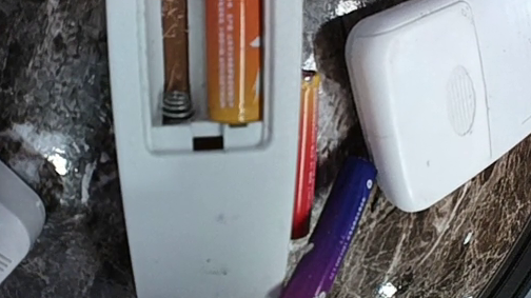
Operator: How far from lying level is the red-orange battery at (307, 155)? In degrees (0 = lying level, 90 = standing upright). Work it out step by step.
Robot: Ends: upper (310, 71); lower (300, 239)
Axis, lower to upper (right, down, forward): x=0.03, y=-0.97, z=-0.26
Up: x=0.27, y=0.31, z=-0.91
Result: 3°
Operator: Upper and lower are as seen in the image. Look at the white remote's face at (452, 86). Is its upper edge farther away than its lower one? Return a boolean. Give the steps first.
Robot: Normal (right, down, forward): x=0.25, y=0.31, z=-0.92
Result: false
